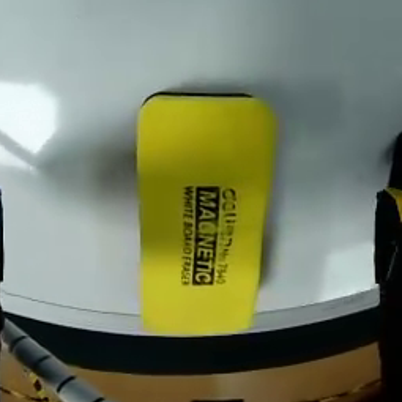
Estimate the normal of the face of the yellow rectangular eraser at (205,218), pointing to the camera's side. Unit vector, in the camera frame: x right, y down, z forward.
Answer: (0.06, 0.41, -0.91)
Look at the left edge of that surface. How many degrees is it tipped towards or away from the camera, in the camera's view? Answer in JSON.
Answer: {"direction": "towards", "degrees": 5}
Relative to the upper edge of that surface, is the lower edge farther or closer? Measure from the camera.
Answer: Farther
